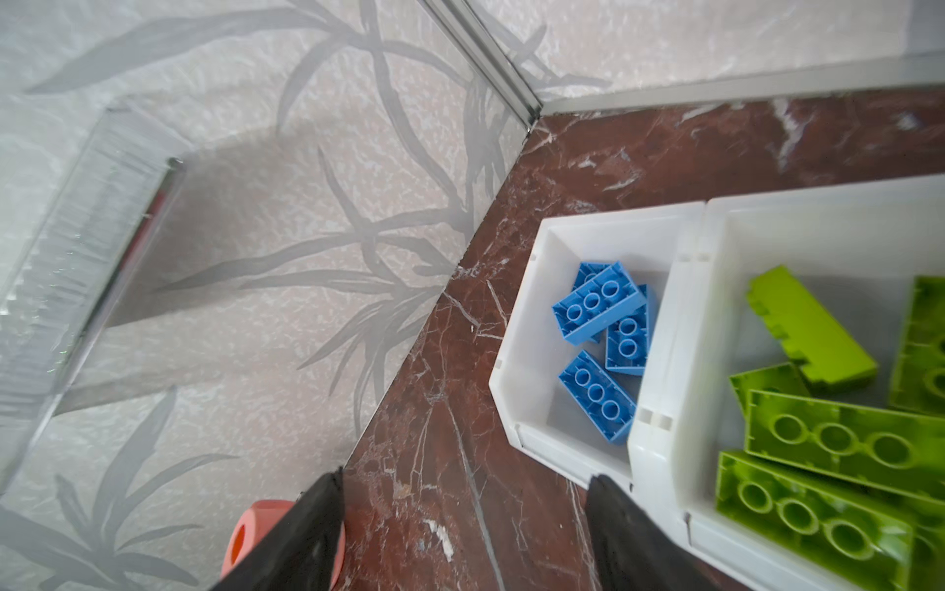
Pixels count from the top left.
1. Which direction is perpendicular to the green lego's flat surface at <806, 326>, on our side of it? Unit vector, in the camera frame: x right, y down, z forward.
x=-0.70, y=-0.36, z=-0.62
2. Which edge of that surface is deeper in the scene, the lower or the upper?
The upper edge
